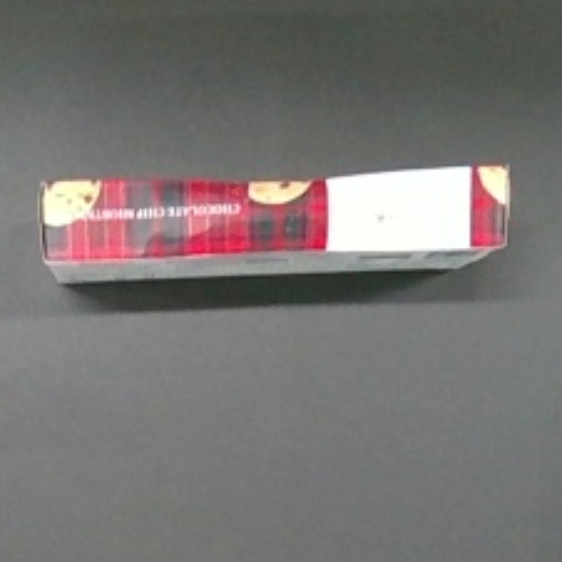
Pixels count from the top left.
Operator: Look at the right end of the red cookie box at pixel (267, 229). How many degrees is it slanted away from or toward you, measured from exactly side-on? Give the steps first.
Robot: Ends: right (508, 221); left (40, 236)
Axis, left to right (right, down, forward): [0.98, -0.01, 0.19]
Result: 11° away
